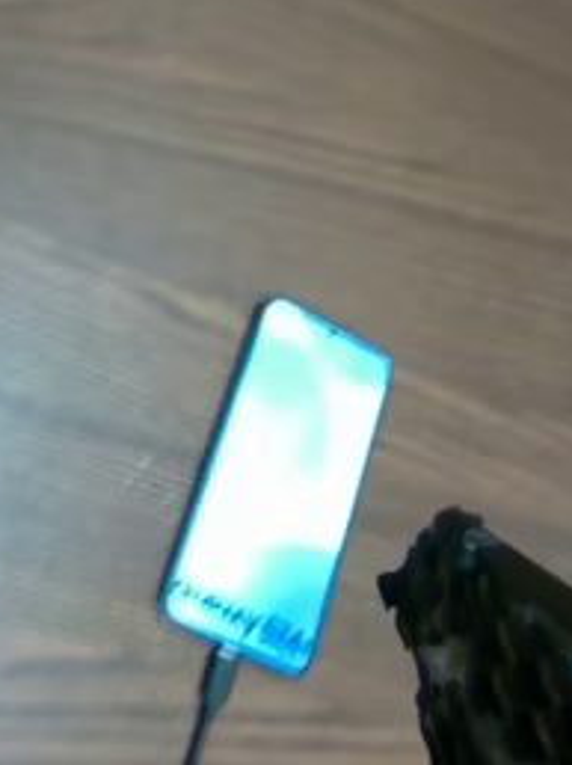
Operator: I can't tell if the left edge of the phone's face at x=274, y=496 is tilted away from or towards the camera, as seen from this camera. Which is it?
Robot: towards
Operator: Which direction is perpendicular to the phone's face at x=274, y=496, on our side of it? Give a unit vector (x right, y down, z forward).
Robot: (0.51, -0.13, -0.85)
